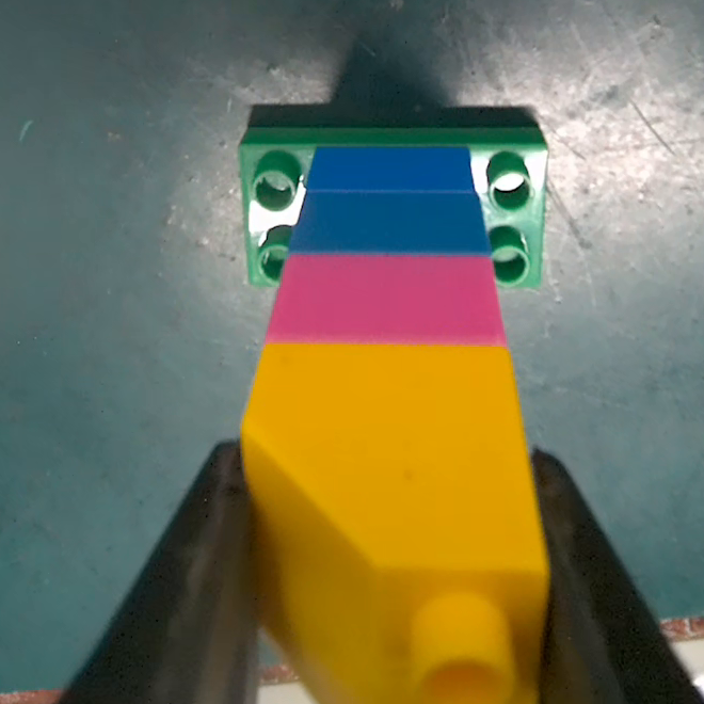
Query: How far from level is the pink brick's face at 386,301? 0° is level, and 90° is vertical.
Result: 86 deg
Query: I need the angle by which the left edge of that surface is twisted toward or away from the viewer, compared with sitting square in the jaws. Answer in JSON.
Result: {"direction": "away", "degrees": 1}
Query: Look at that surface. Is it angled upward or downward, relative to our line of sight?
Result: up
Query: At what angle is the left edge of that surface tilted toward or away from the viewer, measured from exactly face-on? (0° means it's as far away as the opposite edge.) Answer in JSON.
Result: {"direction": "away", "degrees": 3}
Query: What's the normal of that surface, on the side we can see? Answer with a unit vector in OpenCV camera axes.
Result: (-0.06, -0.74, -0.68)
